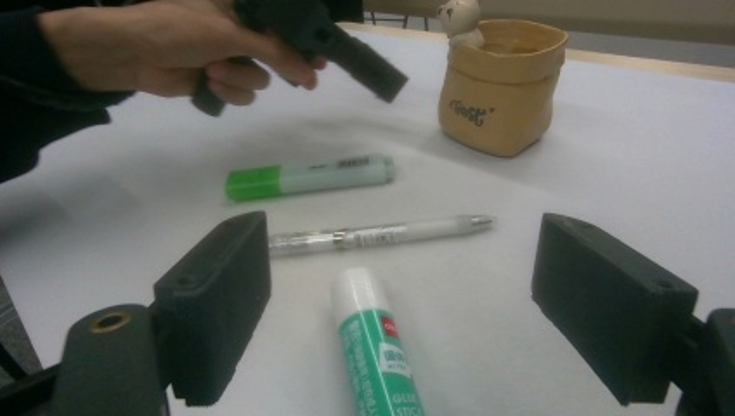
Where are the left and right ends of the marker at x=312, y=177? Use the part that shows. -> x=225, y=187 and x=394, y=167
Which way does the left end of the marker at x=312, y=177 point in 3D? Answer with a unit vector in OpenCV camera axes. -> [-0.99, 0.12, -0.03]
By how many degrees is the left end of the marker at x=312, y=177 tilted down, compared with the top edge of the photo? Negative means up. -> 7
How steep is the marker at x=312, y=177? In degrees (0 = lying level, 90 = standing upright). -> 1 degree
